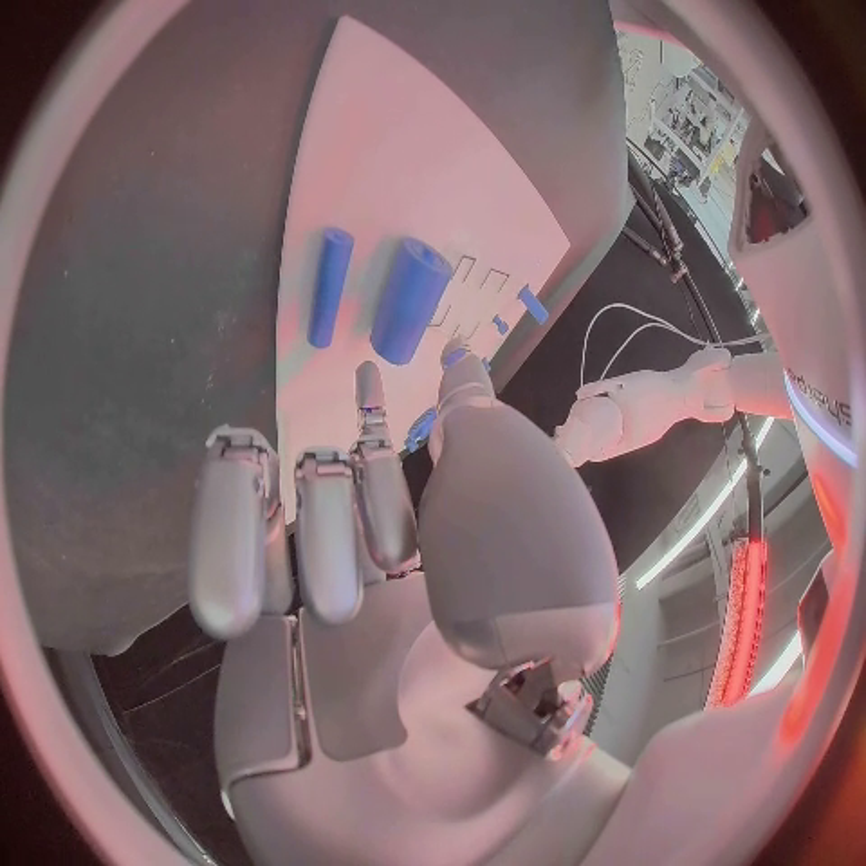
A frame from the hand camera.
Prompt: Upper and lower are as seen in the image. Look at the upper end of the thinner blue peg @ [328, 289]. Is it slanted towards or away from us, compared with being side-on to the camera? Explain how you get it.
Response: Ends: upper [342, 230]; lower [318, 347]
Axis, lower to upper (right, down, forward): x=0.46, y=-0.56, z=-0.68
Result: towards us

